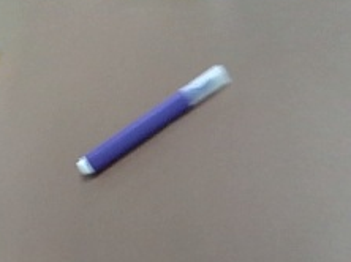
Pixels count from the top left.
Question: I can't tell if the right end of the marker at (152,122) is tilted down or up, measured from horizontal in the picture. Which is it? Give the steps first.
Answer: Ends: right (226,70); left (80,172)
Result: up

